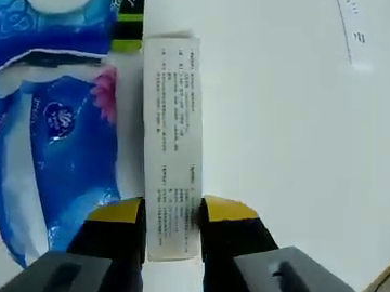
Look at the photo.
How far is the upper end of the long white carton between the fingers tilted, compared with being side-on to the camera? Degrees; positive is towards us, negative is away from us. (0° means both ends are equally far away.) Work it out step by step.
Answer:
Ends: upper (173,34); lower (171,261)
Axis, lower to upper (right, down, forward): x=0.01, y=-1.00, z=-0.06
Result: 5
